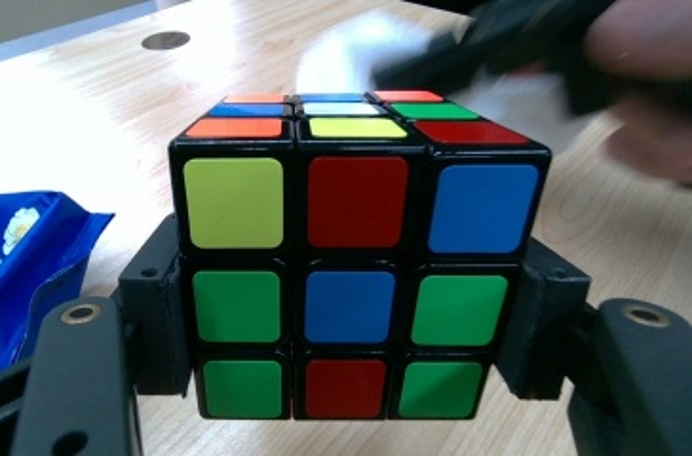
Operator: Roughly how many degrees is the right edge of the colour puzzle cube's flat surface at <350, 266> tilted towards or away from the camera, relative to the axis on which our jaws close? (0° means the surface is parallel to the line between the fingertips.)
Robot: towards by 2 degrees
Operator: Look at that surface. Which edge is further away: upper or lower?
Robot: lower
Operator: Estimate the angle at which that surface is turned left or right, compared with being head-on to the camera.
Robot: right by 7 degrees
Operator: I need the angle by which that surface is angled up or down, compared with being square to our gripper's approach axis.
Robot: down by 4 degrees
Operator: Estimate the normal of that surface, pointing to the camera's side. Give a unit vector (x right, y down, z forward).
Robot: x=0.10, y=0.36, z=-0.93
